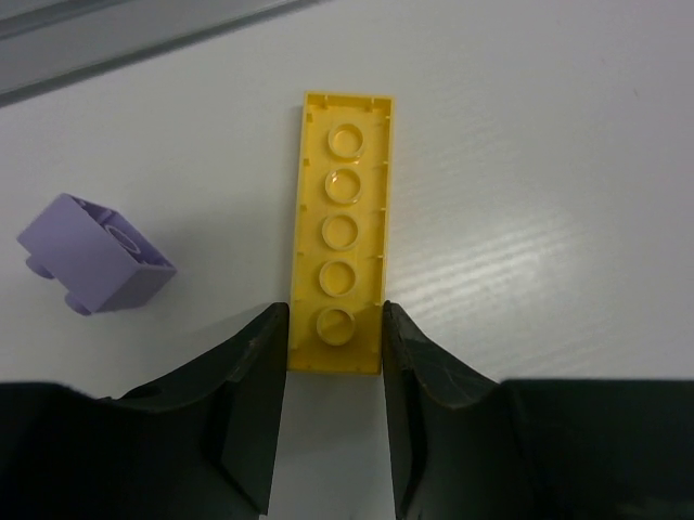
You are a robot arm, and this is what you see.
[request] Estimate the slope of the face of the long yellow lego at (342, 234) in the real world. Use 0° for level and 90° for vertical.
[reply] 1 degree
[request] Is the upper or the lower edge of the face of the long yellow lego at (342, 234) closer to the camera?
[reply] the lower edge
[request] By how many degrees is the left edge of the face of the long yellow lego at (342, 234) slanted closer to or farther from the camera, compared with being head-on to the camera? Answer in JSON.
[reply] {"direction": "closer", "degrees": 1}
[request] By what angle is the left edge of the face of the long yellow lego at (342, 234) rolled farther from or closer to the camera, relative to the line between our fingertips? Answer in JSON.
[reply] {"direction": "closer", "degrees": 3}
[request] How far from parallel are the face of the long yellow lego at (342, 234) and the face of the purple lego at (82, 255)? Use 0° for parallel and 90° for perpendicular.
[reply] 2 degrees
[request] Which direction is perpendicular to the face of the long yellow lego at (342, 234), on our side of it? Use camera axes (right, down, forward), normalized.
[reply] x=0.04, y=-0.09, z=-0.99
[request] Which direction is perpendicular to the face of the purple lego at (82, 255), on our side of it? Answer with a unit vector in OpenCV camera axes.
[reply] x=0.06, y=-0.08, z=-0.99
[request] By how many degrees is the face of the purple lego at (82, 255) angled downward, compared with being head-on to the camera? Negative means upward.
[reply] -6
